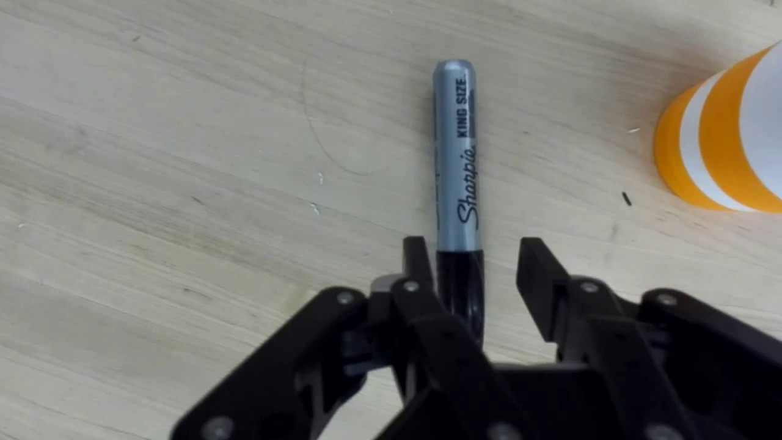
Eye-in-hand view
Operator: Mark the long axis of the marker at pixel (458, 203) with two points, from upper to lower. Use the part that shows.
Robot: (453, 59) and (462, 343)
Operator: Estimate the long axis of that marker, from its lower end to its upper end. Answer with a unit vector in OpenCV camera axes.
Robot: [-0.03, -1.00, 0.03]
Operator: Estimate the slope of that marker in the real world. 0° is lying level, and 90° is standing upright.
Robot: 2 degrees
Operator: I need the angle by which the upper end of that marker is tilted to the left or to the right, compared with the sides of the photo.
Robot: to the left by 2 degrees
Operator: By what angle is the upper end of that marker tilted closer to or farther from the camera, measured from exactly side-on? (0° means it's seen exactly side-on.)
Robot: farther from the camera by 4 degrees
